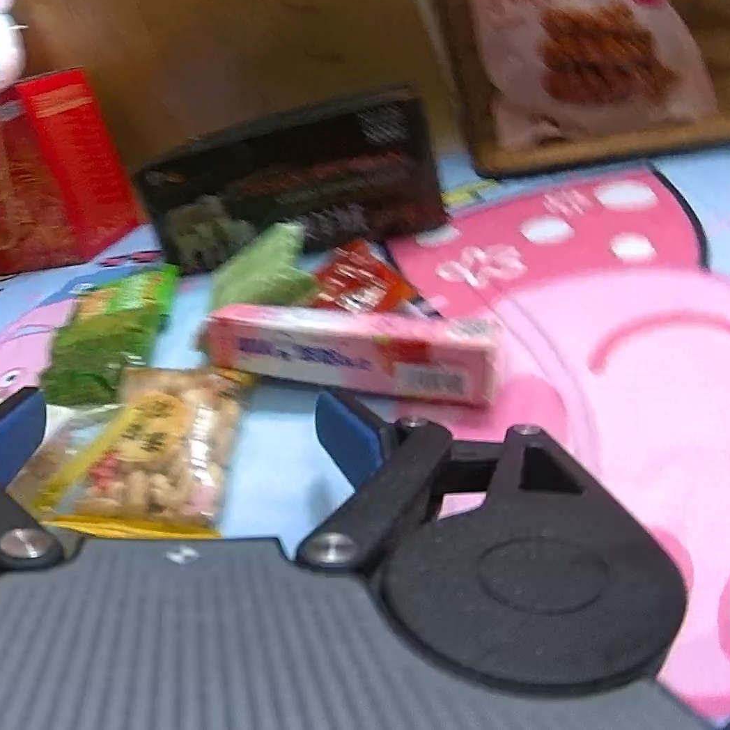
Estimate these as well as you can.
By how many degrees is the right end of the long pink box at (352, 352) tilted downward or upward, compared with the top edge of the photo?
Down by 9 deg
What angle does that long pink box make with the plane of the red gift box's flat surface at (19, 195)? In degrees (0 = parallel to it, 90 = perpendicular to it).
10 deg
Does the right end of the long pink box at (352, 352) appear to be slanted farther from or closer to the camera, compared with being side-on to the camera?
Closer
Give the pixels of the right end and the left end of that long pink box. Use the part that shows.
(497, 372) and (206, 328)
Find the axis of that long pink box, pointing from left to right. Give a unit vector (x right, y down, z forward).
x=0.92, y=0.16, z=-0.35
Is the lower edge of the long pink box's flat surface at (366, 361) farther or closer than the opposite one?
Farther
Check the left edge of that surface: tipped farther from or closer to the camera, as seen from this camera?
Farther
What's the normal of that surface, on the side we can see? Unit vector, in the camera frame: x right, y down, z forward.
x=-0.38, y=0.40, z=-0.83
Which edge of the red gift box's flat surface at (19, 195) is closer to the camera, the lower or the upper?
Upper
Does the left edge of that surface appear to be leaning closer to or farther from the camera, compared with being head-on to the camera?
Farther
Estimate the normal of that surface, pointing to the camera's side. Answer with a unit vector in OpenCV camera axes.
x=-0.20, y=0.58, z=-0.79
